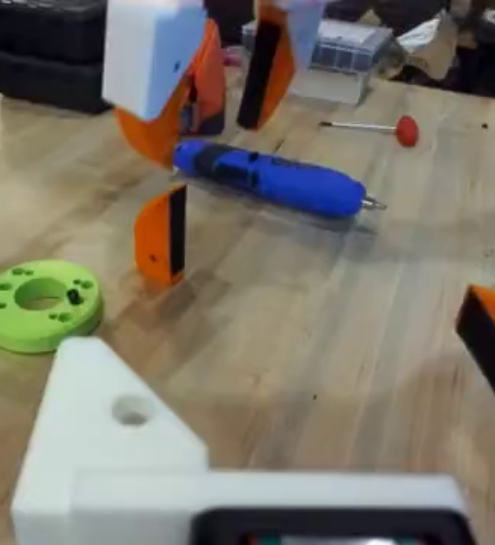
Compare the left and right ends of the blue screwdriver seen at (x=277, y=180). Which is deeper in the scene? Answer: The left end
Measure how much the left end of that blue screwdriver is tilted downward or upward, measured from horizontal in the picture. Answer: 16° upward
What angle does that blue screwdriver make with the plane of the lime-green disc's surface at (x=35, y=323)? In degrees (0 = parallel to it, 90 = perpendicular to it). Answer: 1°
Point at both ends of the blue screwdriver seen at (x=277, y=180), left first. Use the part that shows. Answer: (x=174, y=151) and (x=384, y=211)
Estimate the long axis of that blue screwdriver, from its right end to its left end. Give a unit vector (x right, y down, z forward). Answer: [-0.89, -0.32, 0.31]
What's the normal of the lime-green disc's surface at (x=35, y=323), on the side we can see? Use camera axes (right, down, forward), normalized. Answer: [0.09, -0.79, -0.61]
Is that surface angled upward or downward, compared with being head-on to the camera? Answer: Upward
